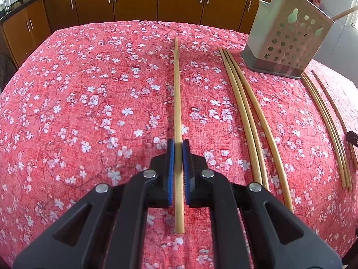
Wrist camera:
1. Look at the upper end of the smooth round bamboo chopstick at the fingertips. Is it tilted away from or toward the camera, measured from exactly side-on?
away from the camera
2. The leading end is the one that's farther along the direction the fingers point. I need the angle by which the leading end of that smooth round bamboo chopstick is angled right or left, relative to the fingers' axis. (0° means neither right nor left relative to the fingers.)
1 degree left
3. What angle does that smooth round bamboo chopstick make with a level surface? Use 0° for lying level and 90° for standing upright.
1 degree
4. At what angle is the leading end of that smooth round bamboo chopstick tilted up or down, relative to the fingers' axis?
36 degrees up
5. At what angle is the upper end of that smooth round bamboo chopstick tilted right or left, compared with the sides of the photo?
1 degree left
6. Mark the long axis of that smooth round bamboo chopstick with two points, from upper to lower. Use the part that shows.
(176, 37) and (179, 233)
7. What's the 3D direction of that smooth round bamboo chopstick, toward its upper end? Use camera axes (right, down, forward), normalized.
[-0.02, -0.88, 0.48]
